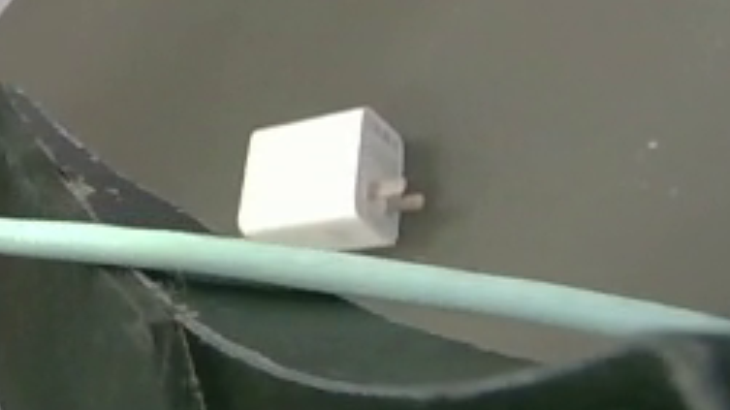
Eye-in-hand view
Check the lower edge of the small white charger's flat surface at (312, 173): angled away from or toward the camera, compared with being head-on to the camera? Toward the camera
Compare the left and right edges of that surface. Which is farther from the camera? The left edge
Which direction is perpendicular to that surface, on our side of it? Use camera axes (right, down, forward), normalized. (-0.50, -0.46, -0.73)
